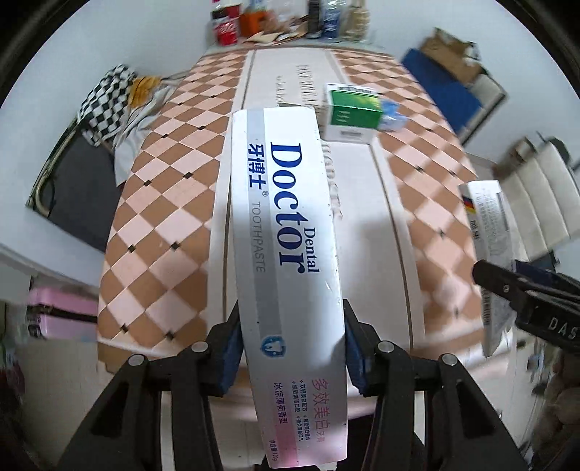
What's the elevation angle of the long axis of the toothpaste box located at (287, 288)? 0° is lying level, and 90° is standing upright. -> 11 degrees.
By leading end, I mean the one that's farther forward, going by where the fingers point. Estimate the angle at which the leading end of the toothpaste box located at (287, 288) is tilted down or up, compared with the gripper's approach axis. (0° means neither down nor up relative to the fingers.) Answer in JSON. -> {"direction": "up", "degrees": 69}
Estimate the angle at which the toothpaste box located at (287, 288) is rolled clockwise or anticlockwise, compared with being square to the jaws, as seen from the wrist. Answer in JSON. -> {"direction": "anticlockwise", "degrees": 7}
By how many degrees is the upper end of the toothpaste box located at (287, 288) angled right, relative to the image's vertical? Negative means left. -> -6
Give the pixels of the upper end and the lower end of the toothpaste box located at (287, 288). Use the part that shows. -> (270, 106) and (308, 465)
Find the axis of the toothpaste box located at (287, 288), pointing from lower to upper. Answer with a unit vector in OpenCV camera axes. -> [-0.10, -0.98, 0.15]
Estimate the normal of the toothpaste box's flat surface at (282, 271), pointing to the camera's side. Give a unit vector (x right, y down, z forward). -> [0.09, -0.16, -0.98]
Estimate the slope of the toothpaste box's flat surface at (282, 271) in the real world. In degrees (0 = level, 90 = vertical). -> 11 degrees.
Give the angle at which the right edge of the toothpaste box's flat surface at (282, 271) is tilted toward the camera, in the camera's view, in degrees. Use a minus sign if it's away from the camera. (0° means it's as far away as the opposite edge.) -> -3
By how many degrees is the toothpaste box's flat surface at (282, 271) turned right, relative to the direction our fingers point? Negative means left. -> 5
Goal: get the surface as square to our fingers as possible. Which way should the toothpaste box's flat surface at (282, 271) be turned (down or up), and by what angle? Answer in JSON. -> {"turn": "down", "degrees": 22}
